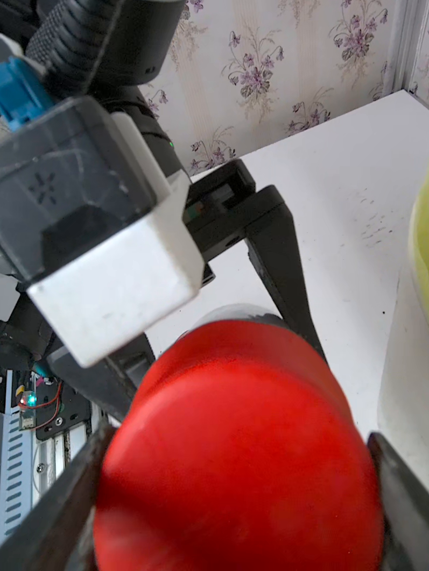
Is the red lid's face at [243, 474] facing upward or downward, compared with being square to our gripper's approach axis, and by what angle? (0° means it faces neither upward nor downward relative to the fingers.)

27 degrees upward

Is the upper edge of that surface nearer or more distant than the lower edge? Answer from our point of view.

nearer

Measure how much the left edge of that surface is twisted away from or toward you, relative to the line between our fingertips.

1 degree toward me

